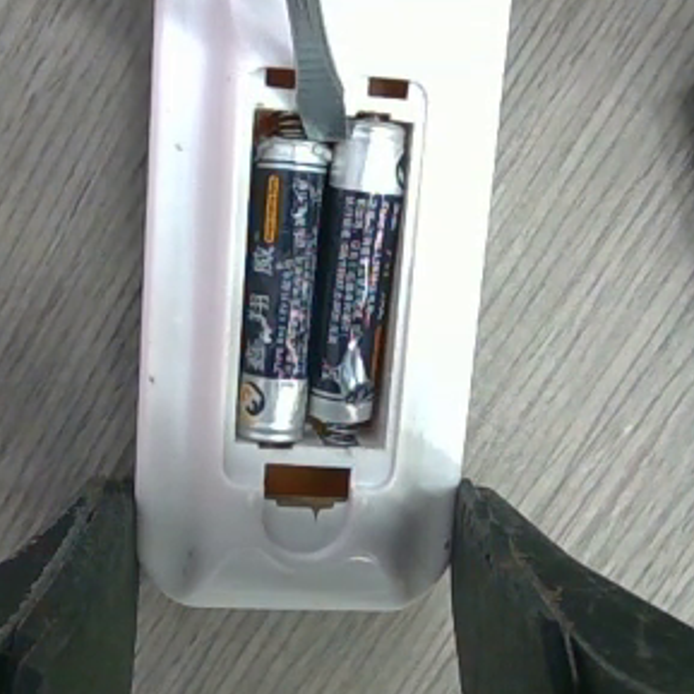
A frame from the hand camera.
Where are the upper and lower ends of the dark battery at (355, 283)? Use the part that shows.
(375, 119) and (335, 443)

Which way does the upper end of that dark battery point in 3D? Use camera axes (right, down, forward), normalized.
(0.12, -0.98, -0.18)

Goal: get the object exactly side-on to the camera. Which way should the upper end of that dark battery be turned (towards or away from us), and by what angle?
Turn it 7° away from us

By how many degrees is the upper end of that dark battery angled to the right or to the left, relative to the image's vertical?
7° to the right

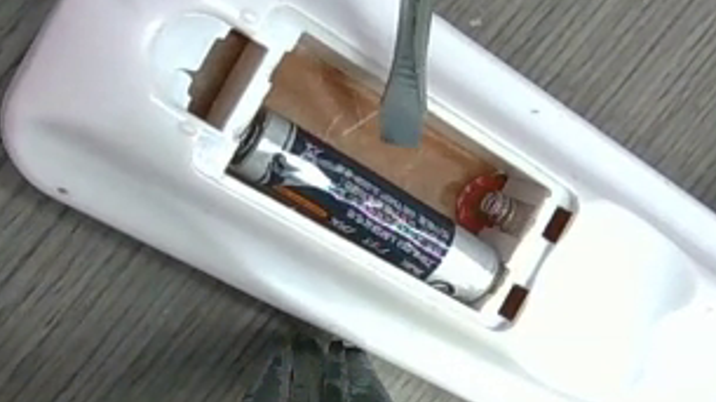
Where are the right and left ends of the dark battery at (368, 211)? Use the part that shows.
(494, 286) and (243, 136)

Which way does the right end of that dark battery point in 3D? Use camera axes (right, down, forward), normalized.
(0.81, 0.48, 0.34)

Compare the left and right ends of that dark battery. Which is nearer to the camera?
The left end

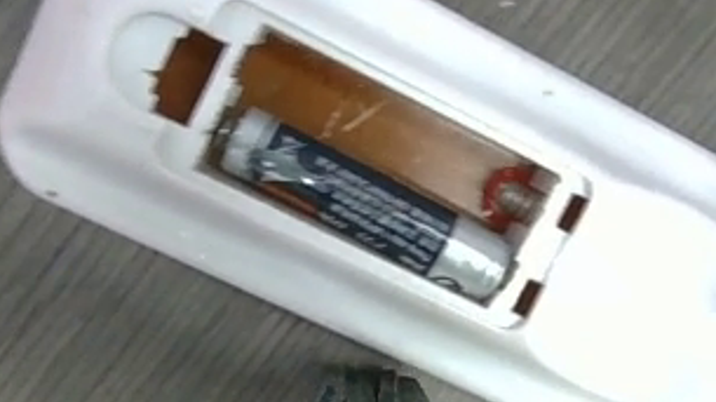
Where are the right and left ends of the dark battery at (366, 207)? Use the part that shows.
(503, 283) and (225, 129)

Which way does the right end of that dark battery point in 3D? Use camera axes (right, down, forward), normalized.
(0.88, 0.48, 0.04)

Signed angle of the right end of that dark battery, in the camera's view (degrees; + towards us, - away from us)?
-3

